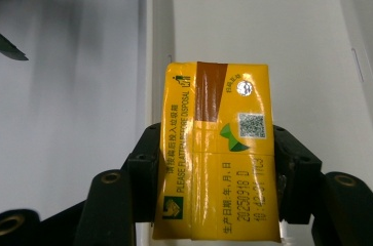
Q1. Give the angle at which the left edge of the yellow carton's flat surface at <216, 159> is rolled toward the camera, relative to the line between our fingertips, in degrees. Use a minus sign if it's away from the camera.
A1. -3

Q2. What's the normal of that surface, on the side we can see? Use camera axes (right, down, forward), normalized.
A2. [-0.06, -0.28, -0.96]

